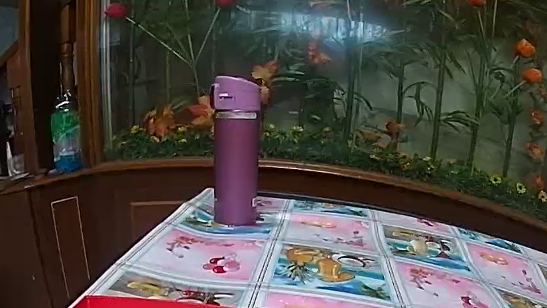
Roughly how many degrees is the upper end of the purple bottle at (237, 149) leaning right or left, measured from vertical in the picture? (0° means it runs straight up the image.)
0 degrees.
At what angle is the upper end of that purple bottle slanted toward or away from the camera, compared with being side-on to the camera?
Toward by 7 degrees.
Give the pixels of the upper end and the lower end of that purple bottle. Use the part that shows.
(237, 75) and (236, 225)
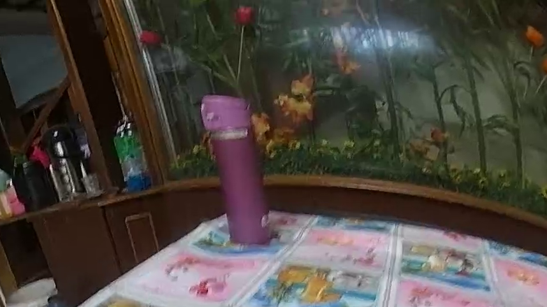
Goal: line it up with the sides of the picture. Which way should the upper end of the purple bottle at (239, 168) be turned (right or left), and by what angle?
Turn it right by 11 degrees.
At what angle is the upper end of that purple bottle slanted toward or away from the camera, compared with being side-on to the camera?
Toward by 6 degrees.
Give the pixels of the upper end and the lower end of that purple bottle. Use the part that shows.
(222, 93) and (252, 245)
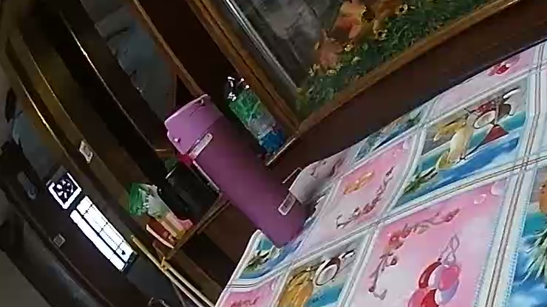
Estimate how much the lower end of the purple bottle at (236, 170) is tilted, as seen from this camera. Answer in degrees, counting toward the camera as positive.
-4
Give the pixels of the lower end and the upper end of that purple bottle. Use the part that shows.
(295, 236) and (181, 102)
